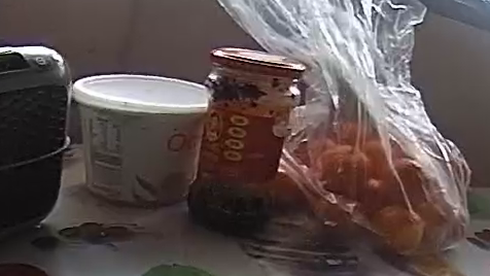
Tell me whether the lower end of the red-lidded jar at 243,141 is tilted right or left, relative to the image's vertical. left
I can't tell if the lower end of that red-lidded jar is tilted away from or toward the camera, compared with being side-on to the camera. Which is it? away
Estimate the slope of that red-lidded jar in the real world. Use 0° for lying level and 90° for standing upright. 88°
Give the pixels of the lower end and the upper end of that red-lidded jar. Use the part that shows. 225,231 and 263,52
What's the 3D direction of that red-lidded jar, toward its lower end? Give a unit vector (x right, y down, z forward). x=-0.19, y=0.95, z=0.26
